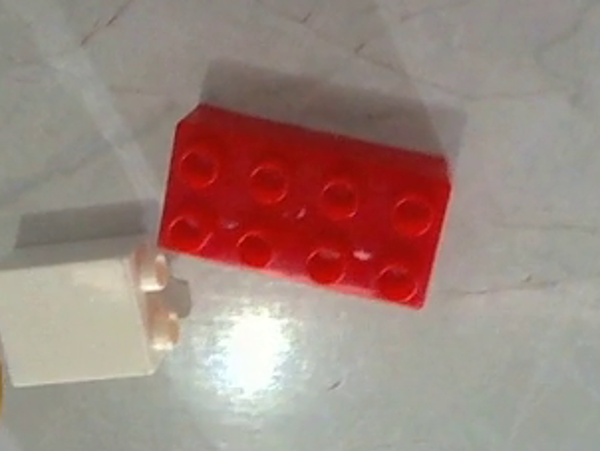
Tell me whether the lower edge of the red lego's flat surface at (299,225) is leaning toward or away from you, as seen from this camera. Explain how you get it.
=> Normal (right, down, forward): (-0.10, 0.31, -0.95)
Result: Away from me
